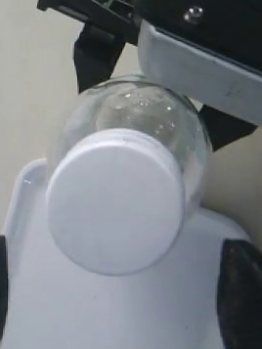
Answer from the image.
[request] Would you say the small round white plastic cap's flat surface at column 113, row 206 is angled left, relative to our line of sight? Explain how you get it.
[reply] Normal (right, down, forward): (-0.23, 0.16, -0.96)
Result: Yes.
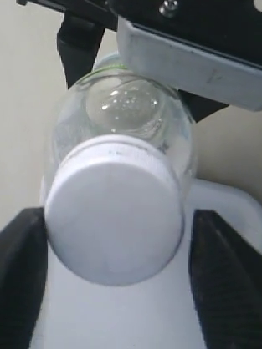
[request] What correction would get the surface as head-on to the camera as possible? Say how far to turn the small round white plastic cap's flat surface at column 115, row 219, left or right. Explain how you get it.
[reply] Normal (right, down, forward): (-0.09, 0.29, -0.95)
Result: Turn it right by 8°.
